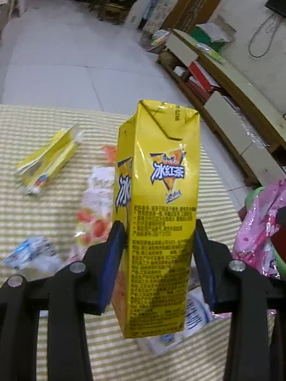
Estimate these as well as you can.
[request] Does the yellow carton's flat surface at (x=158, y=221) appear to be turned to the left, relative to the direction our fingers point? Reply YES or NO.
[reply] NO
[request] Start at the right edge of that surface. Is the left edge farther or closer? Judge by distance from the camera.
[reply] Closer.
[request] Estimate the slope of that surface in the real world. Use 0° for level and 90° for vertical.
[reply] 35 degrees.
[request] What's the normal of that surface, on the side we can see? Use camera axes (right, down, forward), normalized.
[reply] [0.23, 0.01, -0.97]
